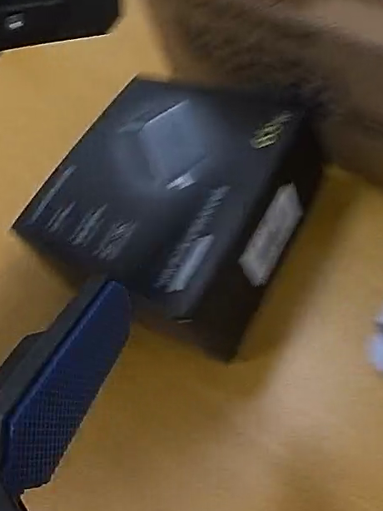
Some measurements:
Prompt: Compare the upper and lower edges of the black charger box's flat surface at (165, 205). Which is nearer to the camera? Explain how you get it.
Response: Normal (right, down, forward): (-0.34, -0.50, -0.79)
Result: the lower edge

